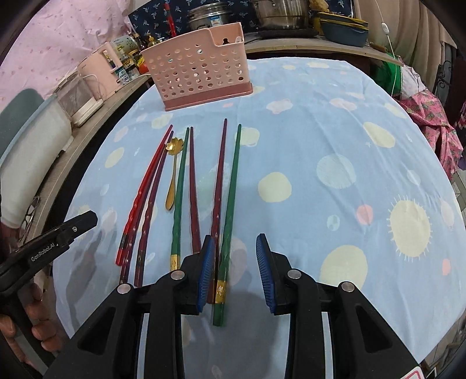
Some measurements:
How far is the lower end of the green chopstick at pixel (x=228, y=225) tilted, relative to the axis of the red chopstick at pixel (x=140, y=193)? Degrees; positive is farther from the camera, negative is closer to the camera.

-2

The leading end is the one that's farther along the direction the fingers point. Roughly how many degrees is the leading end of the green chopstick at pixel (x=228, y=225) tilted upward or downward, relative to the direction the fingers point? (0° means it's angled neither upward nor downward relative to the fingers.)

Up by 42 degrees.

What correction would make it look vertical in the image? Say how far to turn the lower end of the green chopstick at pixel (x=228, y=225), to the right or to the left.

Turn it right by 6 degrees.

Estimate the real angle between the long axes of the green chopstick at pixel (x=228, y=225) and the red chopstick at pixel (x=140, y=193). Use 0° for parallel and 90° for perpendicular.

2 degrees.

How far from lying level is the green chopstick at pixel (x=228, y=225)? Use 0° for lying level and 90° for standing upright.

2 degrees.

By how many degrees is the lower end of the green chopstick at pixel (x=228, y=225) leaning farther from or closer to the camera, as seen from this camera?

Closer by 33 degrees.

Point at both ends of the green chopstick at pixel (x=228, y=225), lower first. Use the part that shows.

(x=217, y=326) and (x=240, y=124)

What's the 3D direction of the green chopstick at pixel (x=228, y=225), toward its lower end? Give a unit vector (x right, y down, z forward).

(-0.09, 0.82, -0.57)

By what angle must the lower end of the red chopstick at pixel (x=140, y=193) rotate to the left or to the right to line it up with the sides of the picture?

Turn it right by 22 degrees.

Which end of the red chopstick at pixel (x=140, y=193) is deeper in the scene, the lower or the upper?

Upper.

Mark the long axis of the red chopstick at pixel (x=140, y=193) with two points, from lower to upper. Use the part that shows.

(x=117, y=265) and (x=173, y=125)

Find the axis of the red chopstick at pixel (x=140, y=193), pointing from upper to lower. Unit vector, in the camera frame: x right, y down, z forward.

(-0.11, 0.83, -0.54)

